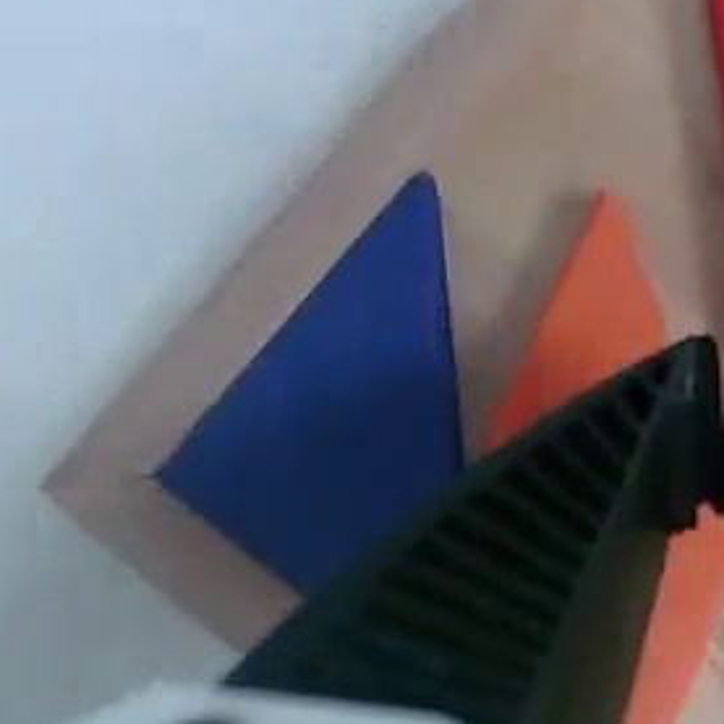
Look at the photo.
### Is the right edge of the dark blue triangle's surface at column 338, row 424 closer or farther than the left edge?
Closer.

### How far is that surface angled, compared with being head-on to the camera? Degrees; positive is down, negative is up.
-1

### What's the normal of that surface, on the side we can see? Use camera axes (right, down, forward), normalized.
(-0.28, -0.06, -0.96)

